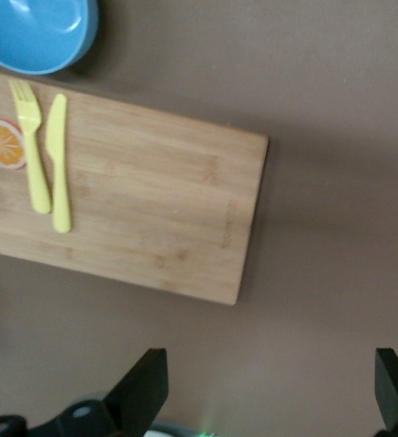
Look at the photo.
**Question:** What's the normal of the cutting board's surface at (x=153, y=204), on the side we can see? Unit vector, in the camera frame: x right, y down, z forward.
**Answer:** [-0.28, 0.39, -0.88]

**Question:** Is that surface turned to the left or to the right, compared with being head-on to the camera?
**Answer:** left

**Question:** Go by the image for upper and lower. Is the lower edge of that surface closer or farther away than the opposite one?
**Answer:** farther away

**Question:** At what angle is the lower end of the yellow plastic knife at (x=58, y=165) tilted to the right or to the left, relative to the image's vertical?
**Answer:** right by 4°

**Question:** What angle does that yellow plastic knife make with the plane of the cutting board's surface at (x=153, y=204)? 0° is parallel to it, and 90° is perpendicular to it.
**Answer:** 1°

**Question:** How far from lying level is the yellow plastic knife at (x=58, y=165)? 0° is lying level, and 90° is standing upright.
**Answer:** 0°

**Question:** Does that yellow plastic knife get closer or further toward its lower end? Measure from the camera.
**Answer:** further

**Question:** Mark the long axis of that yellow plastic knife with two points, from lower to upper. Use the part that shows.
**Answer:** (x=63, y=232) and (x=54, y=93)

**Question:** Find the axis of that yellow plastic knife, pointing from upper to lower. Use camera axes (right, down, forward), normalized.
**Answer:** [-0.09, 0.91, 0.41]

